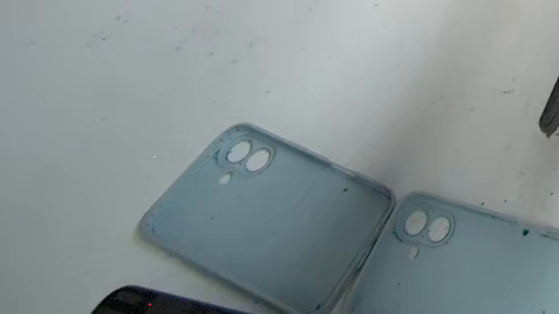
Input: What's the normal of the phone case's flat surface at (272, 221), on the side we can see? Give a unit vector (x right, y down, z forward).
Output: [-0.34, -0.49, -0.80]
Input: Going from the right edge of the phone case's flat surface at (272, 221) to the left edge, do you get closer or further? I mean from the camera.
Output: further
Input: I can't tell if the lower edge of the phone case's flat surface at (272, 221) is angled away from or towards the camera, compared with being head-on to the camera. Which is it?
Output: towards the camera
